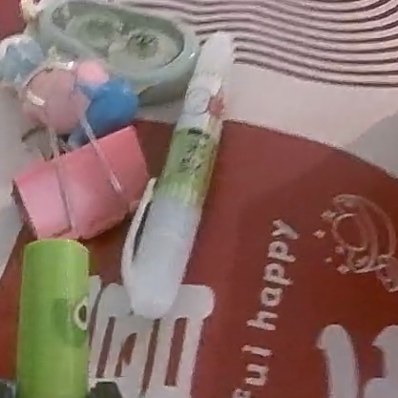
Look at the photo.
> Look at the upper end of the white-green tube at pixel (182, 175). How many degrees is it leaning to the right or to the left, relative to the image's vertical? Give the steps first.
Ends: upper (224, 33); lower (136, 316)
Result: 17° to the right
